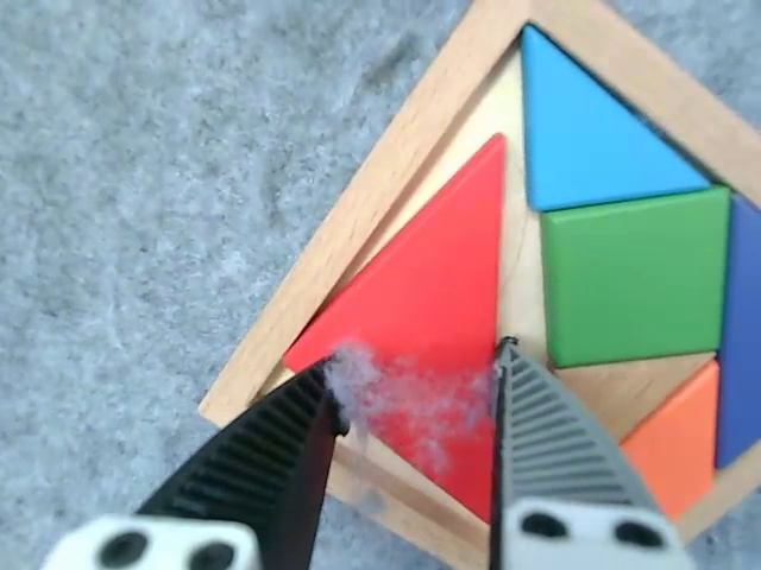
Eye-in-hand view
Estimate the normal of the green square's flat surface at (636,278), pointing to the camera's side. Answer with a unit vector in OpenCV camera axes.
(-0.10, 0.37, -0.93)
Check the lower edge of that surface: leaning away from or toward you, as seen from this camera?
Away
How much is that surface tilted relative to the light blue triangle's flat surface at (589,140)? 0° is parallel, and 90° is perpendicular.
1 degree
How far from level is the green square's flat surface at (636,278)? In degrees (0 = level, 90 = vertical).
3 degrees
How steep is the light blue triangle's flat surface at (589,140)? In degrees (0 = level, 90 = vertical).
2 degrees
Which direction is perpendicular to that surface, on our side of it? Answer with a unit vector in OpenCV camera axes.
(-0.10, 0.35, -0.93)
